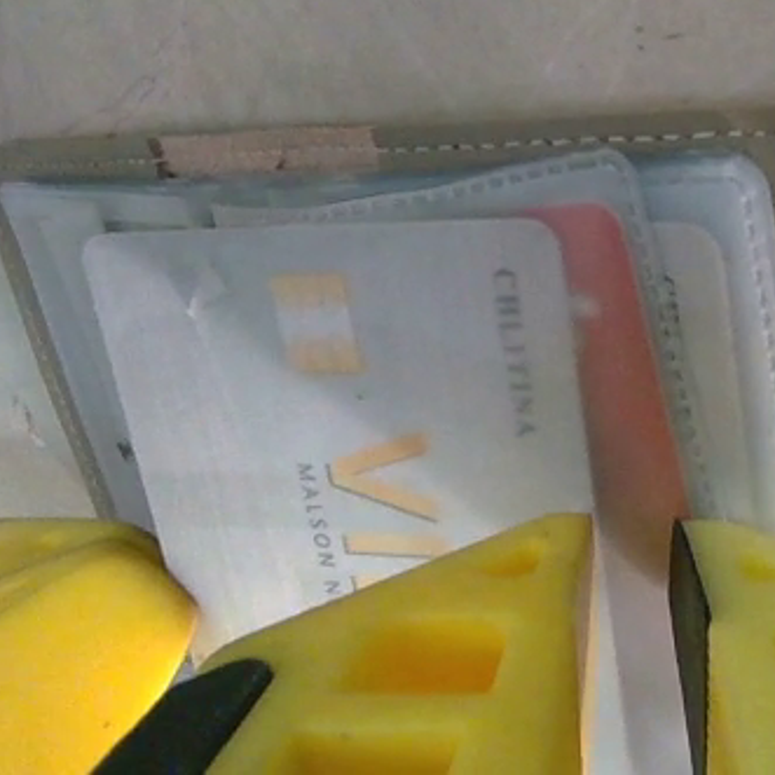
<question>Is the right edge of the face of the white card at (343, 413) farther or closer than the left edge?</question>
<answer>Closer</answer>
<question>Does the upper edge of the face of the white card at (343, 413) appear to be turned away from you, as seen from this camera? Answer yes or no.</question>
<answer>No</answer>
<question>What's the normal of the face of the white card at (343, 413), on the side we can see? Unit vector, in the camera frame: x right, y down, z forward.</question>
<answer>x=-0.50, y=0.43, z=-0.75</answer>
